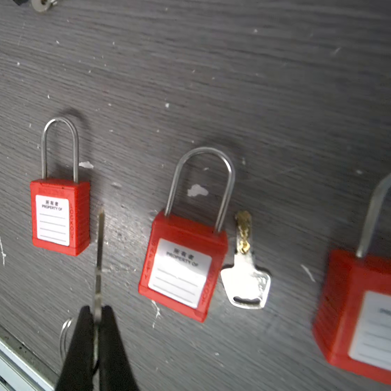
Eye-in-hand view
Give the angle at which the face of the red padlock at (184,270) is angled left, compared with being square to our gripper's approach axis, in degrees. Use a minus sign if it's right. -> 28
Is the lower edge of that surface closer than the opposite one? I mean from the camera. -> No
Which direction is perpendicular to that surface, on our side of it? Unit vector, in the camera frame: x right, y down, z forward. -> (-0.07, 0.21, -0.98)
